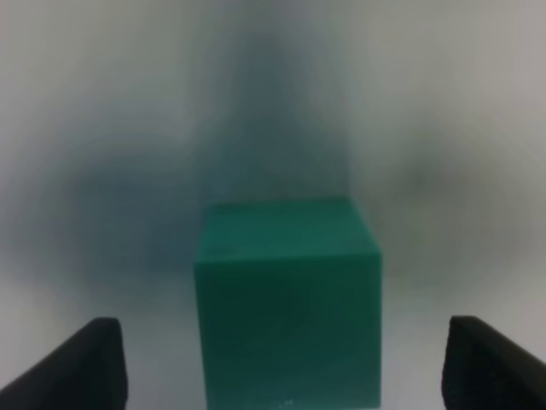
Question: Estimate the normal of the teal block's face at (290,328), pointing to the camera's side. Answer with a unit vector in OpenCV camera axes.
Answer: (0.02, 0.26, -0.96)

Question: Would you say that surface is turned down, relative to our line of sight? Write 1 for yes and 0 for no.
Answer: 1

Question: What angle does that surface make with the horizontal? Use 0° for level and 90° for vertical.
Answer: 2°

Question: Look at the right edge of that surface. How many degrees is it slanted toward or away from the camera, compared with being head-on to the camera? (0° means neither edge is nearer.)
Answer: away from the camera by 3°

